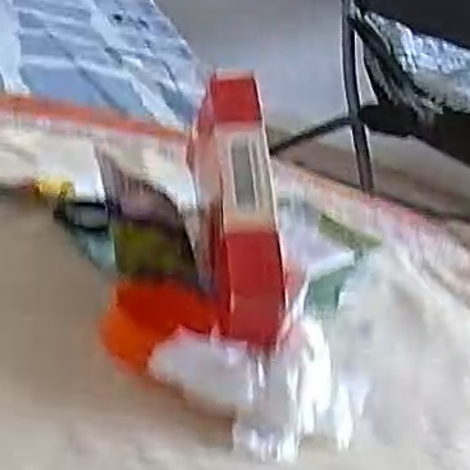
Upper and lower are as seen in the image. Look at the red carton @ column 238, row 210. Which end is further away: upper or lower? Upper.
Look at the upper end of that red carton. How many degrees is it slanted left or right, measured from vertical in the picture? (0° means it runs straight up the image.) 6° left.
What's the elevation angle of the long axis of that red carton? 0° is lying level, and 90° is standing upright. 27°.
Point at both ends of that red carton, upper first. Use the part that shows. column 222, row 73 and column 250, row 349
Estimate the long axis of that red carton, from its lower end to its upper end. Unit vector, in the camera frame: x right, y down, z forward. (-0.05, -0.83, 0.56)
